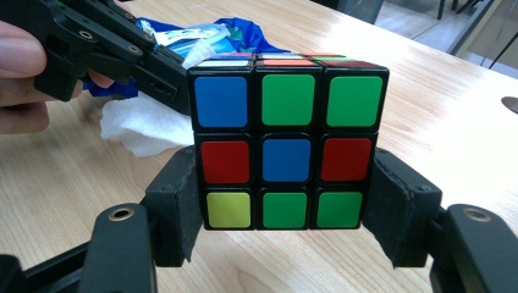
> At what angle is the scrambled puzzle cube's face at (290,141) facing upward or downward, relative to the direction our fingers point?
3° down
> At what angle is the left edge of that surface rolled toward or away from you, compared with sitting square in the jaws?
0°
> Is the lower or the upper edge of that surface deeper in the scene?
lower
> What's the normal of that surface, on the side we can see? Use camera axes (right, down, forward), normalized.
(0.01, 0.37, -0.93)
